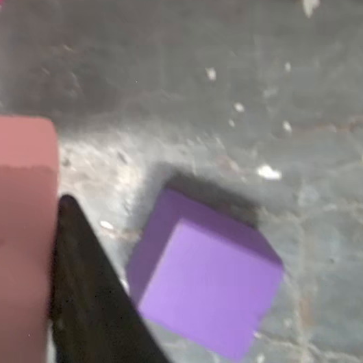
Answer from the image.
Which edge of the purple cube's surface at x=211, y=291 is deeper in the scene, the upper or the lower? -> Lower
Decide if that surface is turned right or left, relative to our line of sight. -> Right
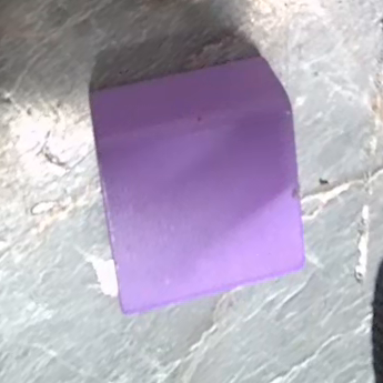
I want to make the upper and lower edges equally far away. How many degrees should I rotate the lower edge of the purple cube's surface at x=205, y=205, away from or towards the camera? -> Turn it 36 deg towards the camera
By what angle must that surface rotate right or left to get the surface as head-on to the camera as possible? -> Turn it 14 deg left
